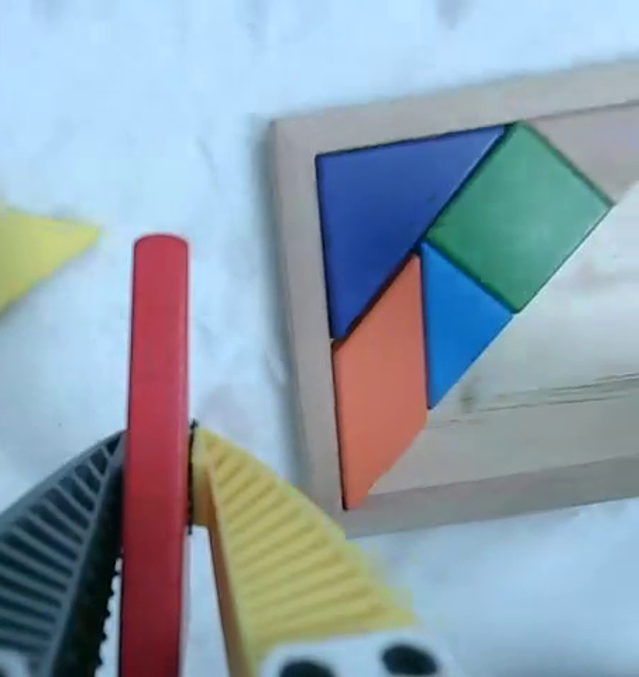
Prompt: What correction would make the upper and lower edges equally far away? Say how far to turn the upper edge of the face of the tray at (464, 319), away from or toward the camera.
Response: Turn it away from the camera by 17°

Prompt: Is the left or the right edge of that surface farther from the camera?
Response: Right

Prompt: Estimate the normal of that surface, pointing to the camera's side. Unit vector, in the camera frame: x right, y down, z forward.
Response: (0.24, 0.29, -0.93)

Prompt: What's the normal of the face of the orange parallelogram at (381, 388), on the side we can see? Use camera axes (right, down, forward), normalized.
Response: (0.22, 0.29, -0.93)

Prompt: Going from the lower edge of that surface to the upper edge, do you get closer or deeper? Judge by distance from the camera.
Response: Closer

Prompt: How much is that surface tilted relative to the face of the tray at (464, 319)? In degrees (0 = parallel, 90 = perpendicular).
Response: 1°

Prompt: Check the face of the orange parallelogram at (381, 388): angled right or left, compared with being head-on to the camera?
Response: Right

